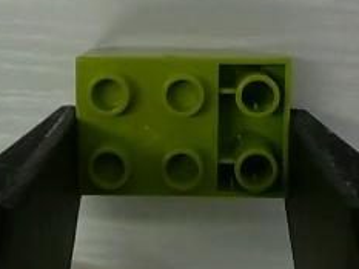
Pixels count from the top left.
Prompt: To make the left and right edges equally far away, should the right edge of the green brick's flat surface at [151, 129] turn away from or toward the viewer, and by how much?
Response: Turn it away from the viewer by 7 deg

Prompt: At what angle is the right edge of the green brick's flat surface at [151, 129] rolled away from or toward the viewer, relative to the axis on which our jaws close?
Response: Toward the viewer by 3 deg

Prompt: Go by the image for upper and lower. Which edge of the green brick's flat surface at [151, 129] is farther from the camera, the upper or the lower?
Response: The lower edge

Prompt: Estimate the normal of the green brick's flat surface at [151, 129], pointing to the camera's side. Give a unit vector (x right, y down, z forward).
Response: x=-0.07, y=0.21, z=-0.98

